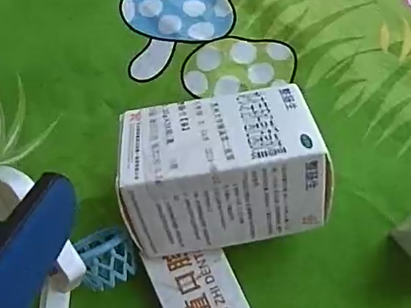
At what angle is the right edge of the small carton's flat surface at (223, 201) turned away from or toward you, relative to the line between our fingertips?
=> away from me by 10 degrees
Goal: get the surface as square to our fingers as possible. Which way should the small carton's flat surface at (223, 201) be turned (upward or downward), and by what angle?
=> turn it upward by 12 degrees
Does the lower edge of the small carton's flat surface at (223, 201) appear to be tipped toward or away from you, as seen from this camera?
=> away from me
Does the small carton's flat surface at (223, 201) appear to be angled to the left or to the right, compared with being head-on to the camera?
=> to the right
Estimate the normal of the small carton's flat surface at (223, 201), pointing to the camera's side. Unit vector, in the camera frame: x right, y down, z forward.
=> x=0.10, y=0.64, z=-0.76
